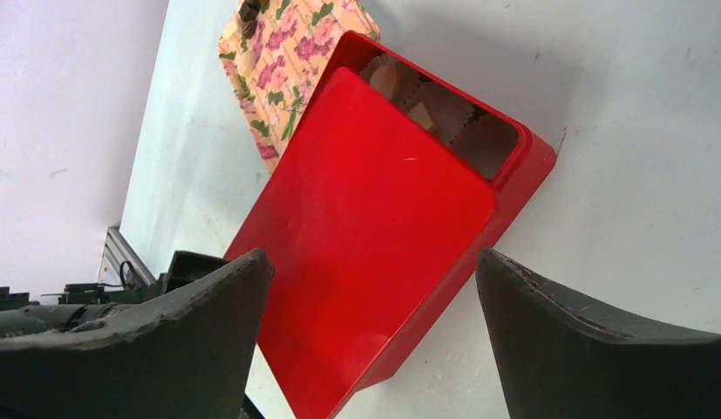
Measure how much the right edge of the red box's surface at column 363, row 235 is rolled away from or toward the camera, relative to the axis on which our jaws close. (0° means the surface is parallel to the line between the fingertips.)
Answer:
toward the camera by 39°
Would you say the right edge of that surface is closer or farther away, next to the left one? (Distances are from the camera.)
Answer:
closer
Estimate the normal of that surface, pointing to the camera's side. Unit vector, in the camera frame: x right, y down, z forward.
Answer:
x=-0.66, y=-0.14, z=-0.74
